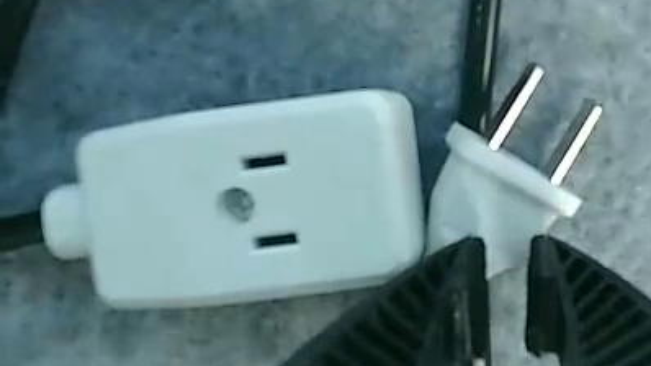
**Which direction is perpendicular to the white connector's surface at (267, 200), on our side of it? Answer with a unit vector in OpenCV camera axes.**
[-0.23, 0.19, -0.95]

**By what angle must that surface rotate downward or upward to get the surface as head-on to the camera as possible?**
Turn it upward by 13°.

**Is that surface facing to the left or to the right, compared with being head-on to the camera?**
To the left.

